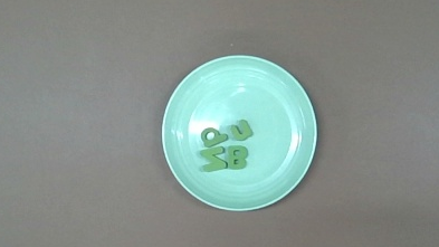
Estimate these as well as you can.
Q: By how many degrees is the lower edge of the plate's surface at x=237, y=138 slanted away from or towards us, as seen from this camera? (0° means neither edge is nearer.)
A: 2 degrees towards
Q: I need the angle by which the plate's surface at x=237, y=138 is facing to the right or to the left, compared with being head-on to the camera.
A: 2 degrees left
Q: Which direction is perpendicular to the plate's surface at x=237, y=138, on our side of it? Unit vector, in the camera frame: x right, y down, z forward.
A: x=-0.07, y=-0.06, z=-1.00
